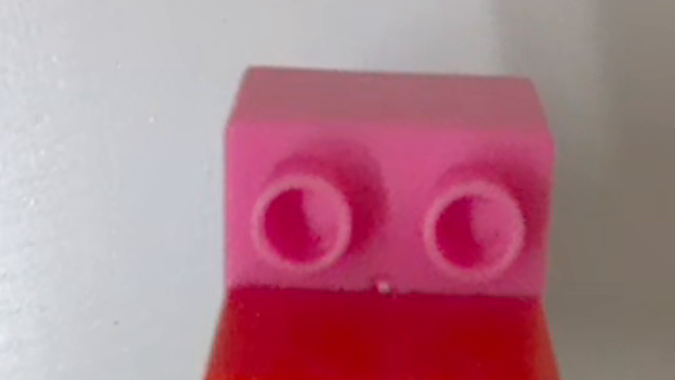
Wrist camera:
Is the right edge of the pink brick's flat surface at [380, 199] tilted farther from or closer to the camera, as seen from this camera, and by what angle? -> 1 deg closer
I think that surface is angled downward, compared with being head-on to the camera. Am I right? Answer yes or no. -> Yes
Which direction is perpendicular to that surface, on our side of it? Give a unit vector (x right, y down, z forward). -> [-0.05, 0.22, -0.97]
